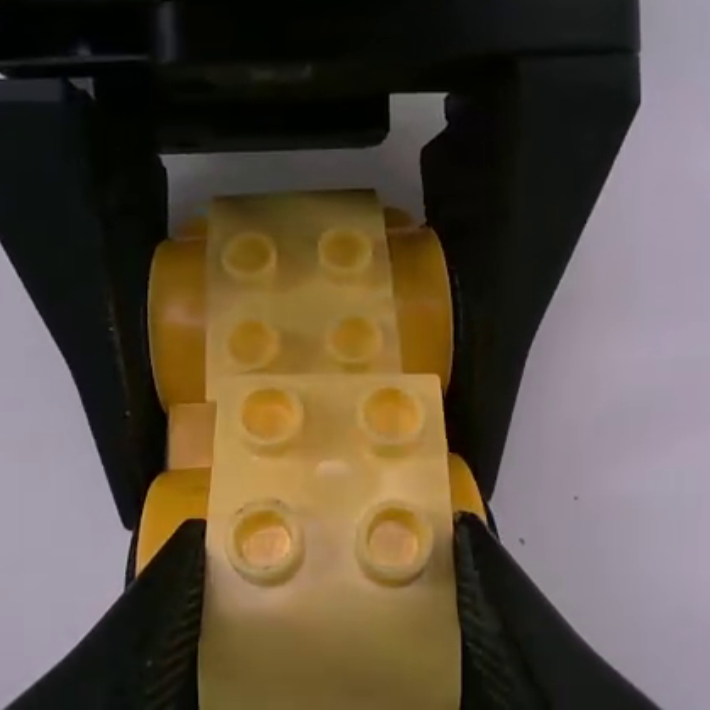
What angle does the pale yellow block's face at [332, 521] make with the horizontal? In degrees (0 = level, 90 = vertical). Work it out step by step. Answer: Normal (right, down, forward): [0.04, -0.40, -0.92]
Up: [0.05, -0.38, -0.92]
Result: 1 degree
